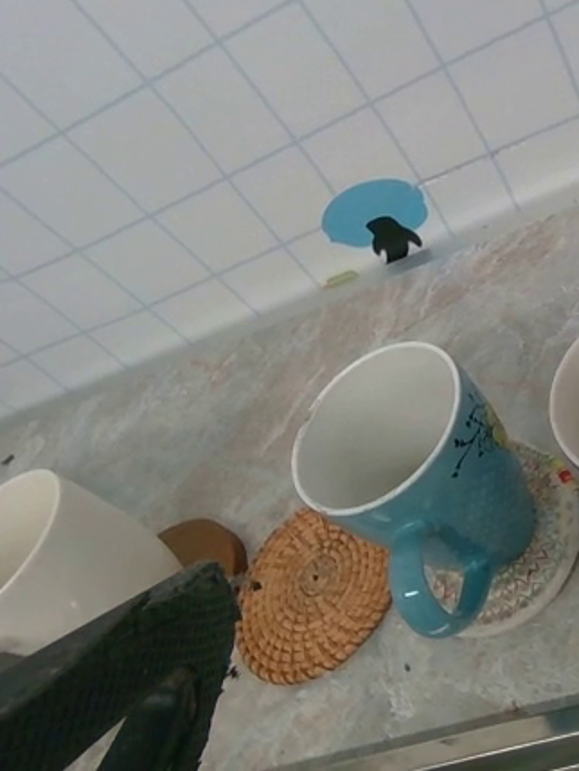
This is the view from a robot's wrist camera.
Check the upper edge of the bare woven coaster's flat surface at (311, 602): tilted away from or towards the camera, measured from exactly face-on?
away from the camera

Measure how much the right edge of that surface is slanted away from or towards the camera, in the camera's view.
41 degrees towards the camera

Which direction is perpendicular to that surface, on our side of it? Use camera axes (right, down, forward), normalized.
x=-0.61, y=-0.57, z=-0.55

